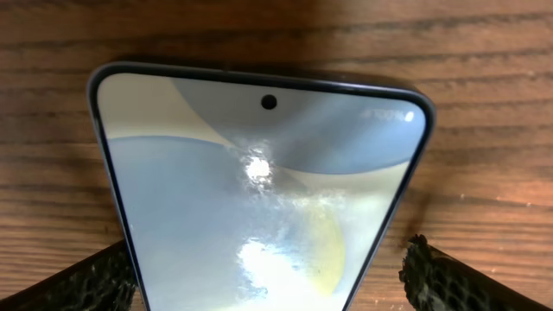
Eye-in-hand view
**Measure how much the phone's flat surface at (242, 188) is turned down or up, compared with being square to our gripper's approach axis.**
Down by 6 deg

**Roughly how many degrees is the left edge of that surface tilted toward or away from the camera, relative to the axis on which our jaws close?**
Toward by 2 deg

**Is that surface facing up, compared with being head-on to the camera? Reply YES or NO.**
NO

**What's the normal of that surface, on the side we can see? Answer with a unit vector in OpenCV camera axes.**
(0.03, 0.52, -0.85)

